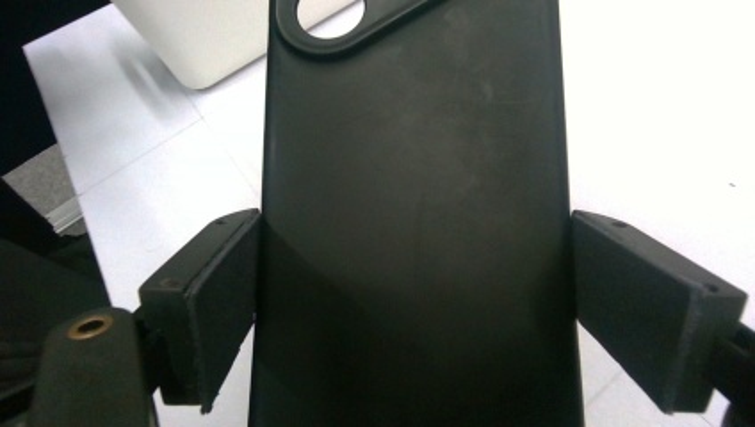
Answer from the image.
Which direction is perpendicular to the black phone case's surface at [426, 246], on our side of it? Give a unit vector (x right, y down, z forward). [0.11, -0.03, -0.99]
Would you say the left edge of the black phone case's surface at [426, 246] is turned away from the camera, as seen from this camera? No
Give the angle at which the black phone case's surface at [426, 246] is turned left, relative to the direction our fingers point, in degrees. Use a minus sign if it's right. -6
